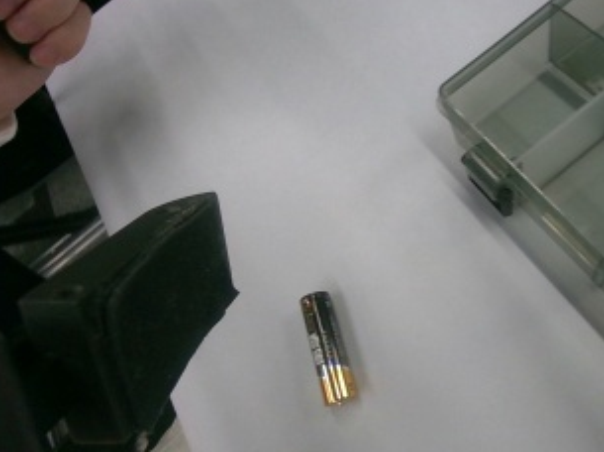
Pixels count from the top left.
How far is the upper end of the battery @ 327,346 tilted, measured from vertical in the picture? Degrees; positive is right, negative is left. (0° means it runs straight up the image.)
-15

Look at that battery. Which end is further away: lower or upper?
Upper

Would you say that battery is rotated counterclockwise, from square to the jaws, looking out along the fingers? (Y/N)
Y

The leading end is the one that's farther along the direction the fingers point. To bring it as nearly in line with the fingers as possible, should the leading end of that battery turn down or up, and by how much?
Turn it down by 48 degrees

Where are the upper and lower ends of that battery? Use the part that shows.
313,293 and 341,403

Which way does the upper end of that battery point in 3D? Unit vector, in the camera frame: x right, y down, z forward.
[-0.23, -0.87, 0.43]

